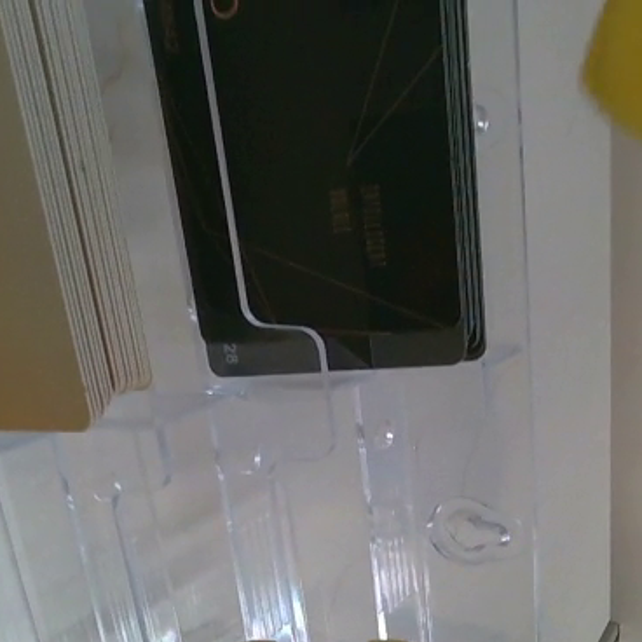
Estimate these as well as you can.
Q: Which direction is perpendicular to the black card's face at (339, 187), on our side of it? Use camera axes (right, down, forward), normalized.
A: (-0.34, 0.14, -0.93)
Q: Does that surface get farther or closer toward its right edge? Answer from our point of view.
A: Closer
